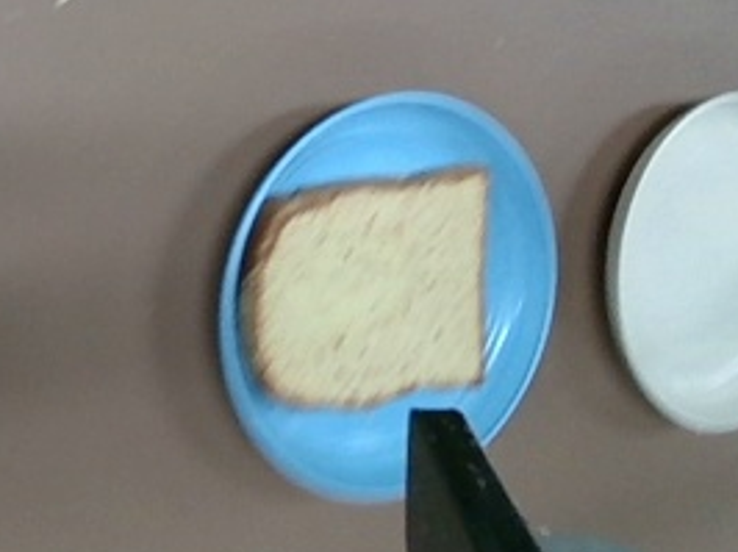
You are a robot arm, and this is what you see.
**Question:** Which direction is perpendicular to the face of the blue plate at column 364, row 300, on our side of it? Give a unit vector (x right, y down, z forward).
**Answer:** [0.58, 0.23, -0.78]

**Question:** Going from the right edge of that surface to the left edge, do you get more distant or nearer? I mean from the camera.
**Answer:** Nearer.

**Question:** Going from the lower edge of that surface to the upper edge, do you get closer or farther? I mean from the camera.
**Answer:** Closer.

